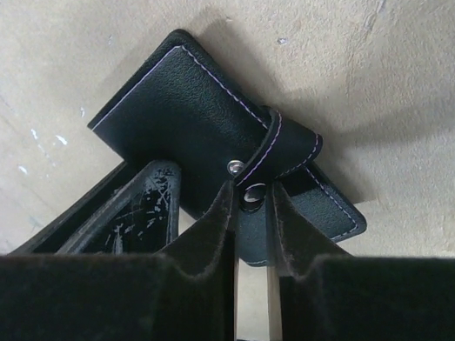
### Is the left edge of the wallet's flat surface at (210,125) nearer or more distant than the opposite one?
More distant.

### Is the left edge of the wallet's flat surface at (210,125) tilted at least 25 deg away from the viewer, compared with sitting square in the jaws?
No.

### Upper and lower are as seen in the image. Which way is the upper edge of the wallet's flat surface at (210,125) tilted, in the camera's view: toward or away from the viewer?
Toward the viewer.

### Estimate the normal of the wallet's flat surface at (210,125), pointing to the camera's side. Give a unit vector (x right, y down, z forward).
[-0.32, 0.62, -0.72]

